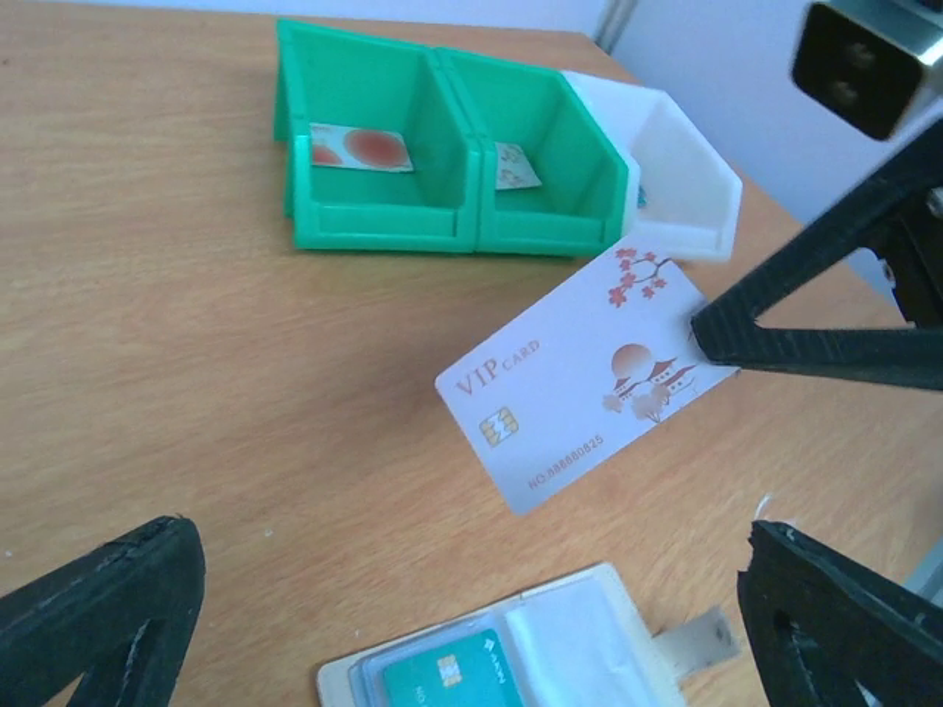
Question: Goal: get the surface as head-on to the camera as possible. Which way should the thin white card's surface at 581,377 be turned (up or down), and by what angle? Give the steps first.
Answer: Normal (right, down, forward): x=-0.37, y=-0.19, z=-0.91
Result: Turn it 9° down

